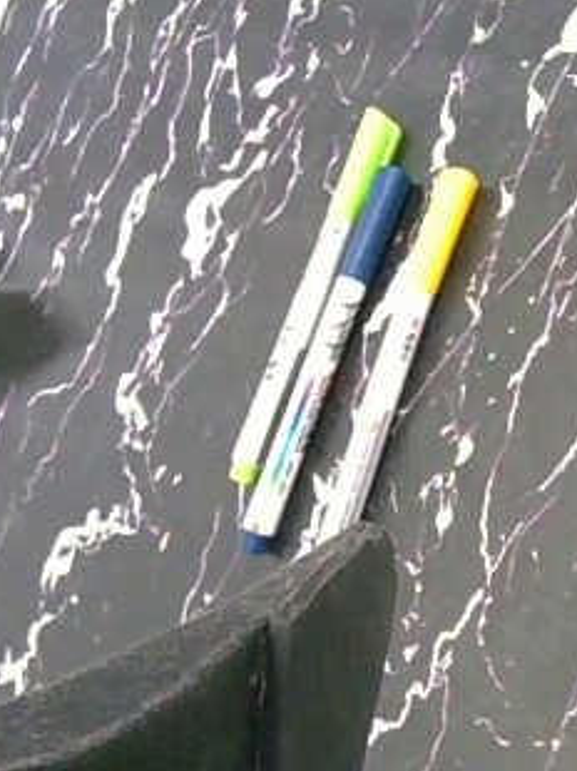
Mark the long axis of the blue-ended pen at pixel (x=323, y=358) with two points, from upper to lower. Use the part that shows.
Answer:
(x=396, y=168) and (x=251, y=552)
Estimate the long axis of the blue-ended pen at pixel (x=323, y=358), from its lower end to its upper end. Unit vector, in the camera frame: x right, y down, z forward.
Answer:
[0.34, -0.94, -0.01]
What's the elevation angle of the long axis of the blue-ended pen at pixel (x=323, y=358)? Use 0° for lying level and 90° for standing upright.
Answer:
0 deg
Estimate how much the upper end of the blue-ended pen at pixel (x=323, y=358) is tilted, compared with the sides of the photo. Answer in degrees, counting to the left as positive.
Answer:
-21
